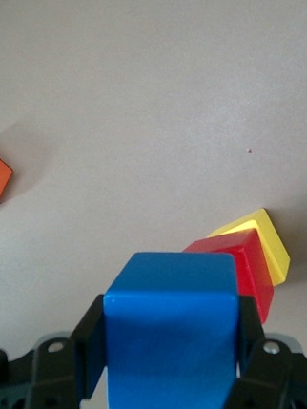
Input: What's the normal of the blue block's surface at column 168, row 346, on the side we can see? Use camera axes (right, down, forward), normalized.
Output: (-0.15, 0.13, -0.98)
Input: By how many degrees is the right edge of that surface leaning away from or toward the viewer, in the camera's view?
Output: 7° toward
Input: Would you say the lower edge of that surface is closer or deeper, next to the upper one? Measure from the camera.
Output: Deeper
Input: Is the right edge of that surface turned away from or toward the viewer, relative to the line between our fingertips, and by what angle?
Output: 2° toward
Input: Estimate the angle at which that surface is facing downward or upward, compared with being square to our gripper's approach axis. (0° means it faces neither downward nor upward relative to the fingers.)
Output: 3° up
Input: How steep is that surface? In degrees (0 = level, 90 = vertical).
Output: 16°
